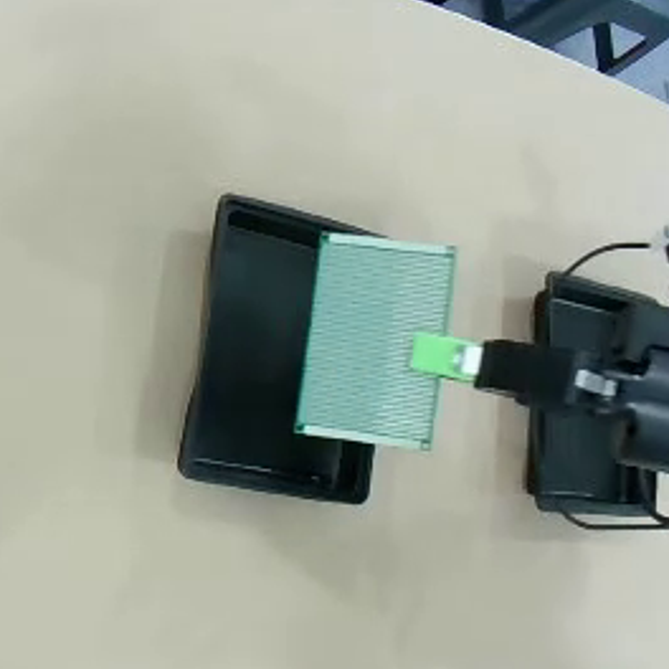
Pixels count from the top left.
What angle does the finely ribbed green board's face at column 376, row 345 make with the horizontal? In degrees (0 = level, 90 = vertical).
54 degrees
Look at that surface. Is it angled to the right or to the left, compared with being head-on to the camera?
Left
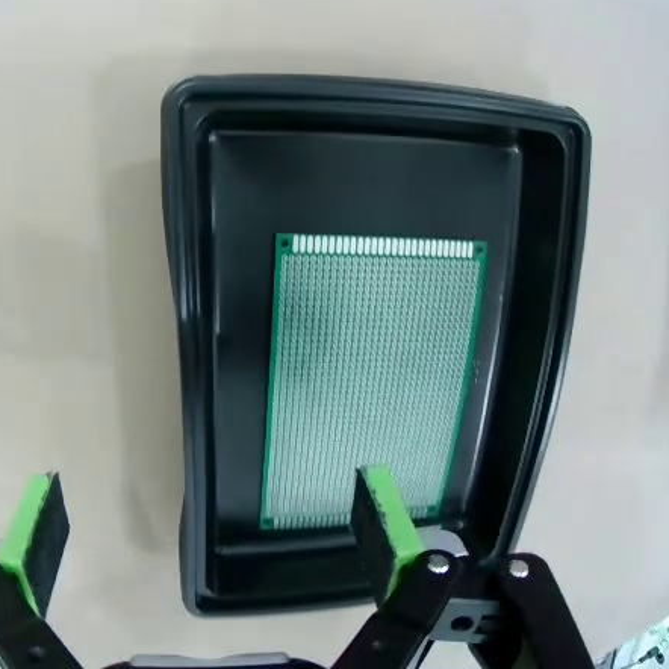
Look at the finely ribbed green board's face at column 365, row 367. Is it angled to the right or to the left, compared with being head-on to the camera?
Right
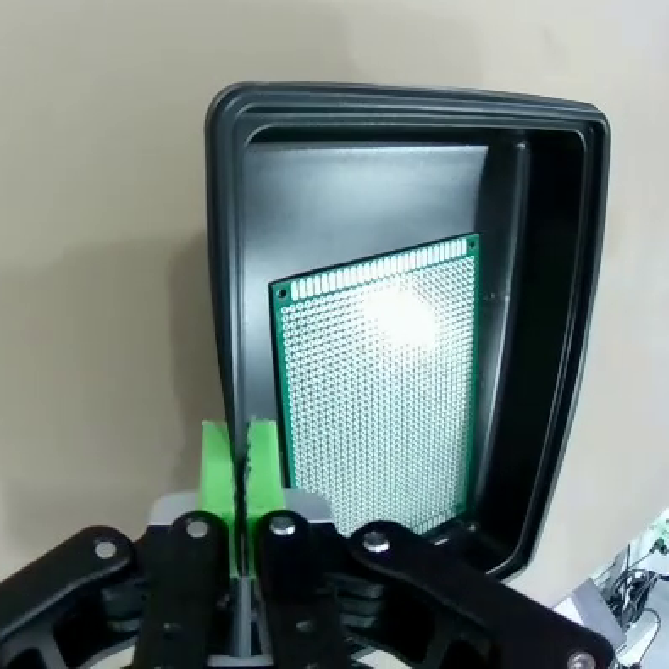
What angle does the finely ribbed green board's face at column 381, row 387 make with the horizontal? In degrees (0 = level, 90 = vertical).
2 degrees
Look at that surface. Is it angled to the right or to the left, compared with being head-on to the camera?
Right
